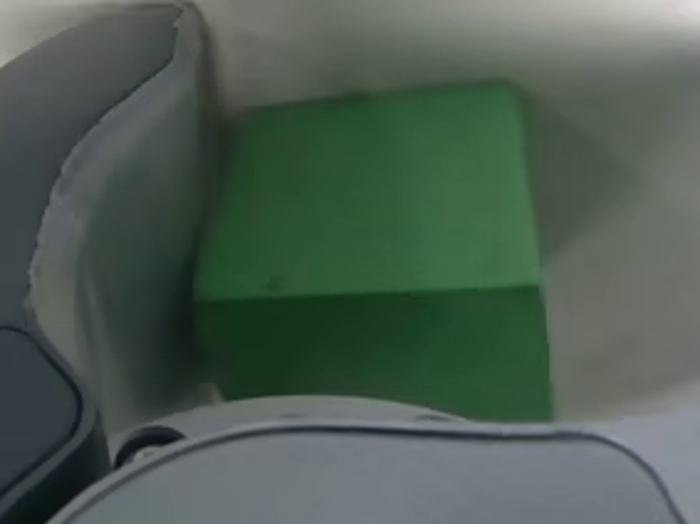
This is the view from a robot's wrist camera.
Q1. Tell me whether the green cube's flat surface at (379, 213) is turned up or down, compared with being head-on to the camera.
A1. Up

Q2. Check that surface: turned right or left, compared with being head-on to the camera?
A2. Left

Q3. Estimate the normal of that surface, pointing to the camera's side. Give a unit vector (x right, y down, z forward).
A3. x=-0.15, y=-0.70, z=-0.69

